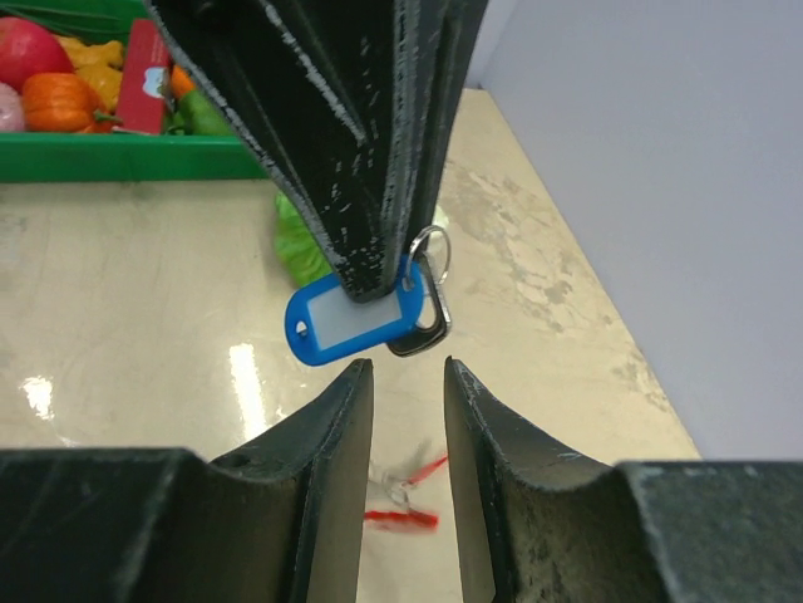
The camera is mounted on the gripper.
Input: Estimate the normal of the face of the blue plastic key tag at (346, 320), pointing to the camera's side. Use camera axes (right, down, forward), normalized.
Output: (-0.55, 0.02, -0.83)
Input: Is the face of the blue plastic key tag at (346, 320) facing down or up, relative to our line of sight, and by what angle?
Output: down by 4 degrees
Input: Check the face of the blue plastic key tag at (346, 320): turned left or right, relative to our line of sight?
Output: left
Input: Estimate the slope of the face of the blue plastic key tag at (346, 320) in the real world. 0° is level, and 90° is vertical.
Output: 61 degrees
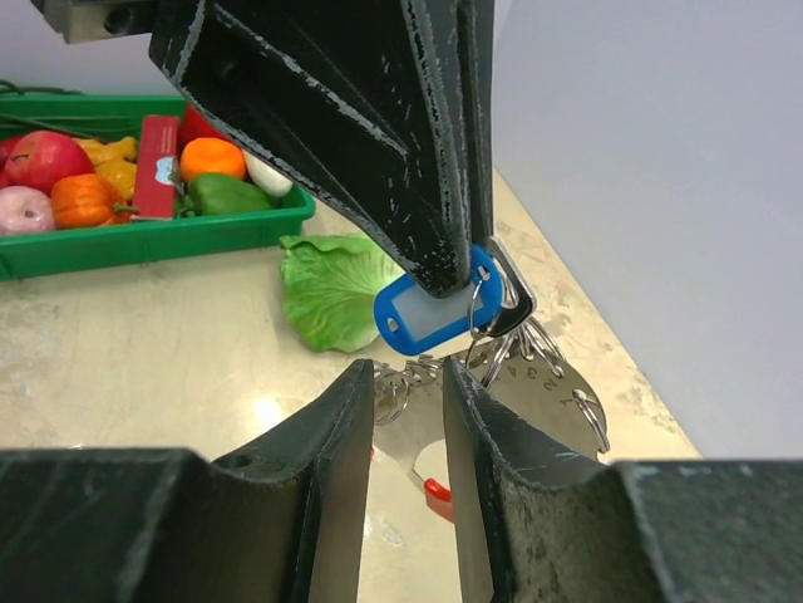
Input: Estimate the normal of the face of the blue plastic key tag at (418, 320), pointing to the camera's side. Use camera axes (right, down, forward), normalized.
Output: (-0.60, 0.26, -0.76)
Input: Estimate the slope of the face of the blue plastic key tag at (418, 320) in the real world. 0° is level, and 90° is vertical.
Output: 74 degrees
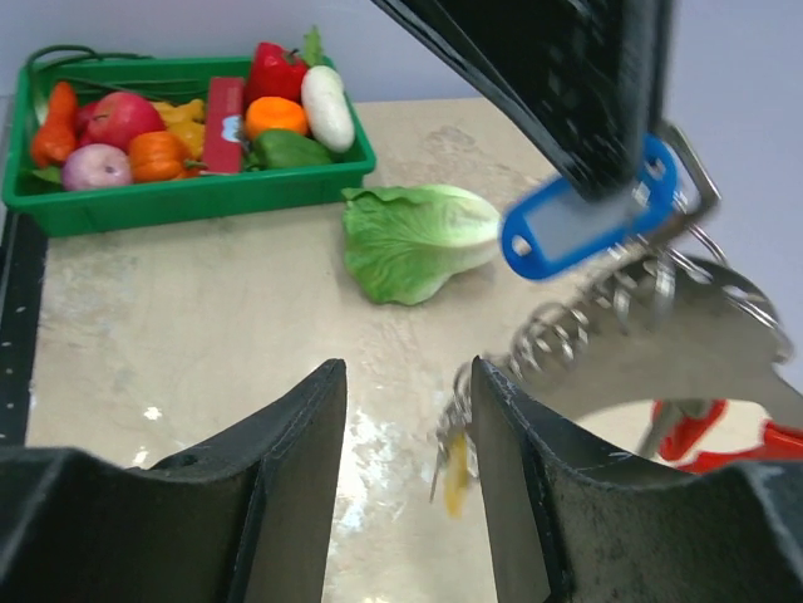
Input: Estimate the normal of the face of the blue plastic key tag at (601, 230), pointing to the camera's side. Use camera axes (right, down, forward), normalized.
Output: (-0.72, 0.23, -0.66)
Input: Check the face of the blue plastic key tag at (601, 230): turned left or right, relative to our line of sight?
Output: left
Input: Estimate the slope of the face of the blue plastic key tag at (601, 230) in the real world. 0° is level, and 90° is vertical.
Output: 73 degrees
